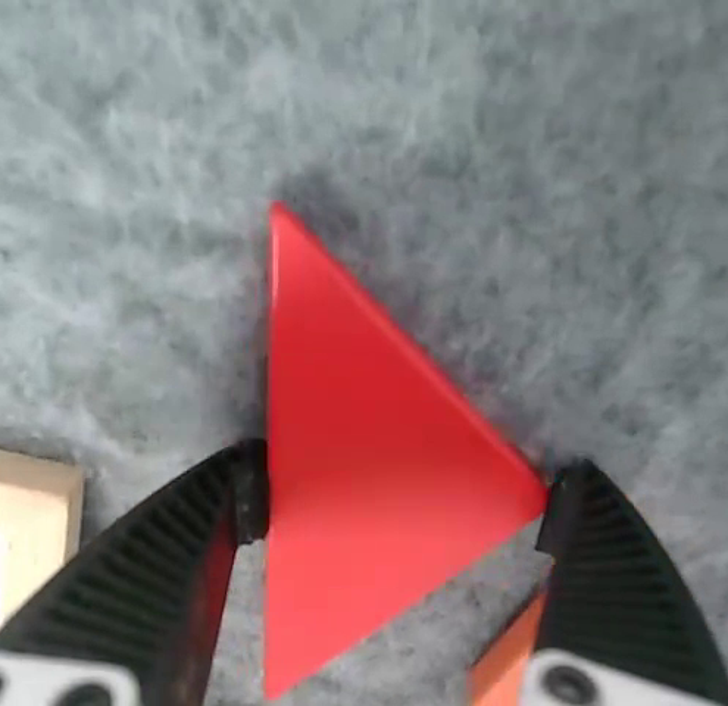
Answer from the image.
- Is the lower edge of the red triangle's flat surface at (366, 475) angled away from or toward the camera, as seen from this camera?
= Away.
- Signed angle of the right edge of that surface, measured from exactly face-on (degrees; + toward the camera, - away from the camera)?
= -2
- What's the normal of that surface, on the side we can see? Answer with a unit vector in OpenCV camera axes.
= (0.03, 0.41, -0.91)
